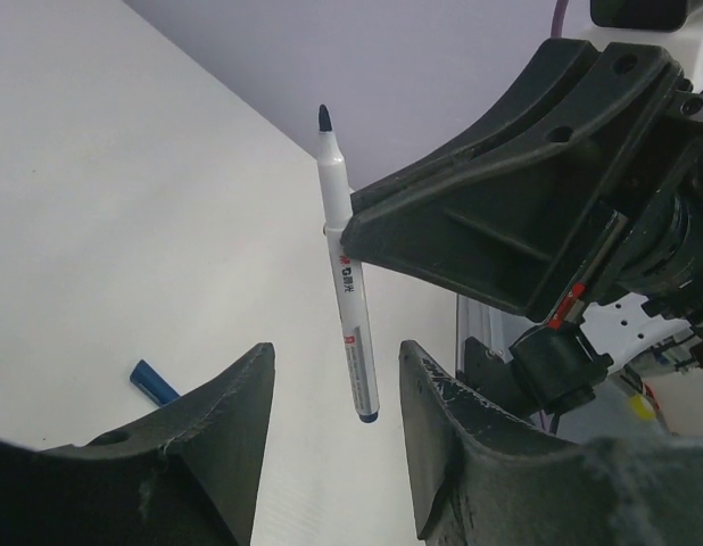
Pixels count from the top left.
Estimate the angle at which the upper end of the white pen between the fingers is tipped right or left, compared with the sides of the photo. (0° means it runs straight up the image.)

9° left

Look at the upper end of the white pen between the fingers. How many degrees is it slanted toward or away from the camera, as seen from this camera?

33° toward the camera

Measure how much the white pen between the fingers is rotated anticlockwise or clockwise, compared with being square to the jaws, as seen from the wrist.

8° anticlockwise

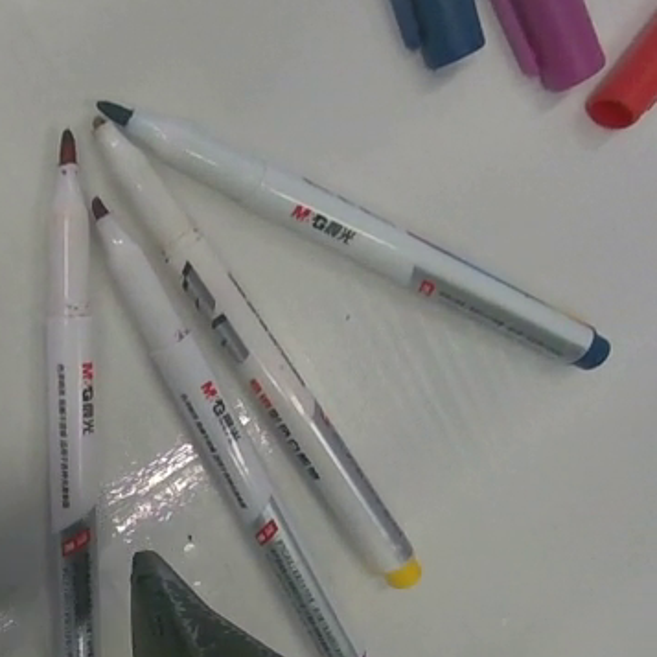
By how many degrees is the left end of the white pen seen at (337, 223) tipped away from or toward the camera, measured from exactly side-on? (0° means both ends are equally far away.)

27° toward the camera

